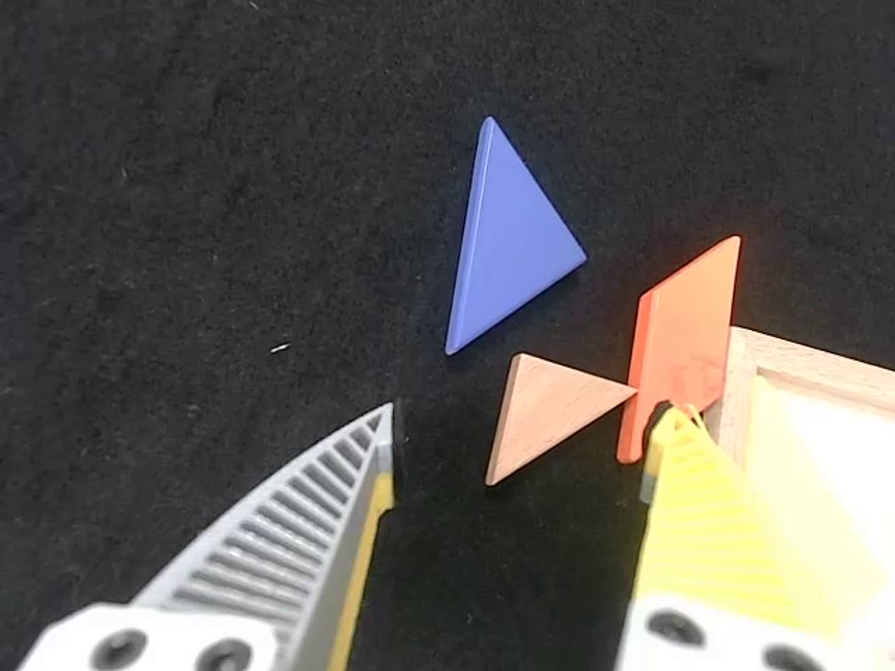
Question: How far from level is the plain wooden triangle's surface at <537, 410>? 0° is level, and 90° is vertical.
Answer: 3°.

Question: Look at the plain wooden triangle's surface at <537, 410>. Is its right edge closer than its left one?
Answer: No.

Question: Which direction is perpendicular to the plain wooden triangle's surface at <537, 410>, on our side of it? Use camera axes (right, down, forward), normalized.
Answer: x=0.28, y=-0.13, z=-0.95

